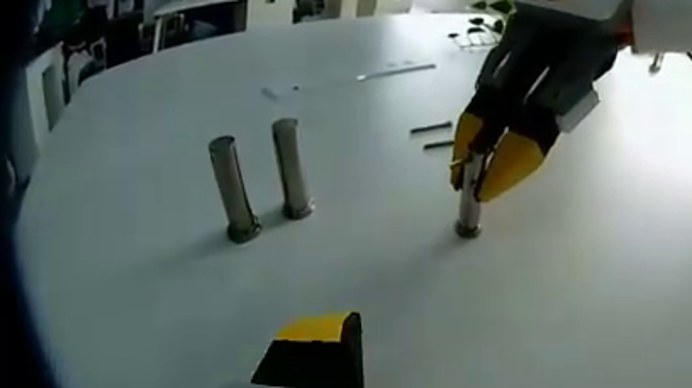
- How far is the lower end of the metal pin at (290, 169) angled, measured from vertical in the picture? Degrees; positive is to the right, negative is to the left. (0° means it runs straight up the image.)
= 10
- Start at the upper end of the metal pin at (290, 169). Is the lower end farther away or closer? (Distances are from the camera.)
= farther away
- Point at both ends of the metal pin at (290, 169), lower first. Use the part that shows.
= (301, 218) and (282, 119)
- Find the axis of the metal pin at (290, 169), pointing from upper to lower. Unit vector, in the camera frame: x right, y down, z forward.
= (0.12, 0.83, 0.54)
